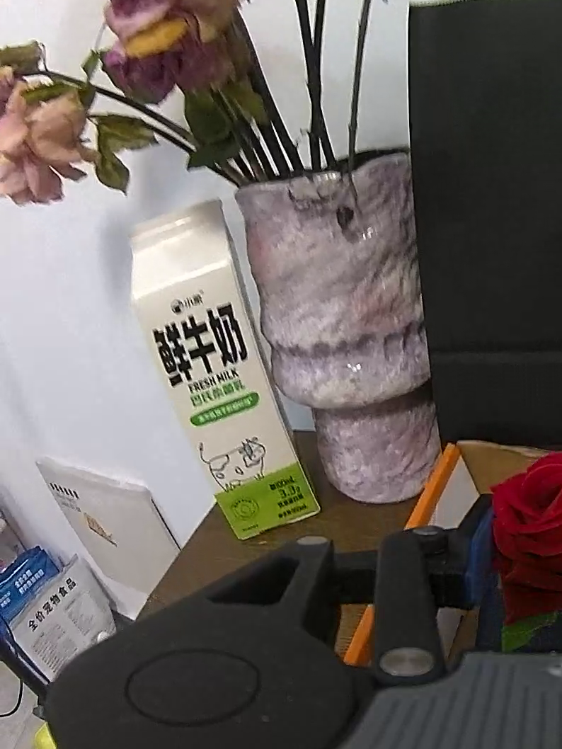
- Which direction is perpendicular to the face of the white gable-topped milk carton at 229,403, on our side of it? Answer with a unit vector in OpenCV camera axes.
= (0.07, 0.38, -0.92)
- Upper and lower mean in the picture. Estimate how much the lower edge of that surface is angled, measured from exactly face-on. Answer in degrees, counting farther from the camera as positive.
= 25
